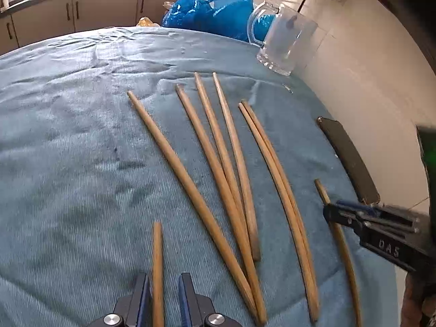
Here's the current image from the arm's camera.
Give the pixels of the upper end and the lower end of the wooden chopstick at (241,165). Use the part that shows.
(212,72) and (256,261)
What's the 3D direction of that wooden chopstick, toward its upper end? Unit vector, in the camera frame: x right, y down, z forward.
[-0.12, -0.81, 0.57]
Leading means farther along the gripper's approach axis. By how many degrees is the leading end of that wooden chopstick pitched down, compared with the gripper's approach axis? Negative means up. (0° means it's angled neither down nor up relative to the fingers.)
-56
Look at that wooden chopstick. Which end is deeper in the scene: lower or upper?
upper
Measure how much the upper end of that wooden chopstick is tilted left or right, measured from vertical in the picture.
13° left
